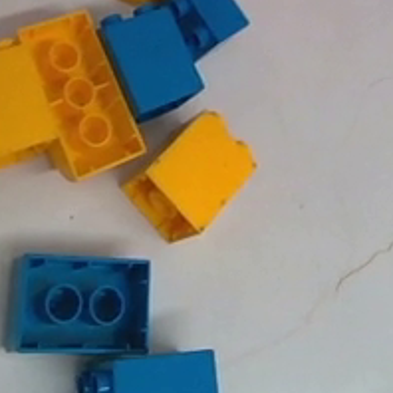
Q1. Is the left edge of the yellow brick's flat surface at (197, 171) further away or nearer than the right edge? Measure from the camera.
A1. Nearer.

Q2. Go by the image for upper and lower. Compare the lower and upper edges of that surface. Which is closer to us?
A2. The lower edge.

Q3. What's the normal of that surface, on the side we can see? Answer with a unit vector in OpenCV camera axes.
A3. x=0.40, y=-0.13, z=-0.90

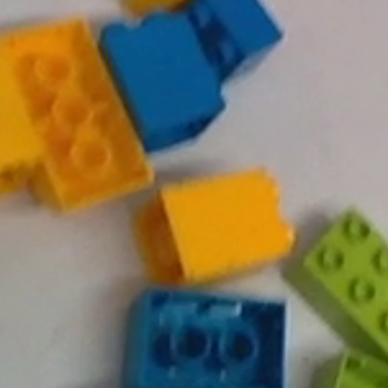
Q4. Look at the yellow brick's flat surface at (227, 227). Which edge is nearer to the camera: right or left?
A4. The left edge.

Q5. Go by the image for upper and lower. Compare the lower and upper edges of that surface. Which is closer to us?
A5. The lower edge.

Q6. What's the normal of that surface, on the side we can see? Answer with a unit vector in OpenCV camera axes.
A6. x=0.31, y=-0.30, z=-0.90

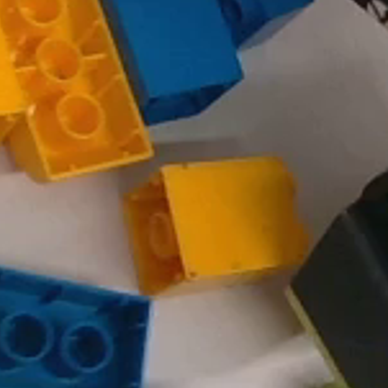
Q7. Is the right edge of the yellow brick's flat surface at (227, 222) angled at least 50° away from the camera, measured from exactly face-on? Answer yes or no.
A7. No.

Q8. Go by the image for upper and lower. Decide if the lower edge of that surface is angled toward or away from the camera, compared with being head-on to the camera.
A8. Toward the camera.

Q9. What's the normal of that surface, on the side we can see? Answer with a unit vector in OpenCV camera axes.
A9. x=0.41, y=-0.23, z=-0.88

